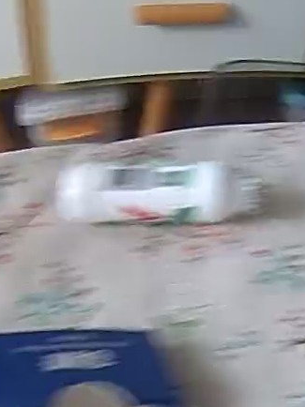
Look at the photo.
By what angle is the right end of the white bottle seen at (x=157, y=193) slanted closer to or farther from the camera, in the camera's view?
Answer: Closer by 5 deg
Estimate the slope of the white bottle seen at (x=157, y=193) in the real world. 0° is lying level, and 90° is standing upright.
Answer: 4 deg
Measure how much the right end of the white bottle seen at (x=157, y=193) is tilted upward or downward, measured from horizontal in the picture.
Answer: Down by 2 deg
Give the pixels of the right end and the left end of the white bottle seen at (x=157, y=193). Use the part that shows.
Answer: (x=260, y=198) and (x=55, y=192)
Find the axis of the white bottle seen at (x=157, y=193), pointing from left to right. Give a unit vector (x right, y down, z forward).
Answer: x=0.99, y=0.05, z=-0.09
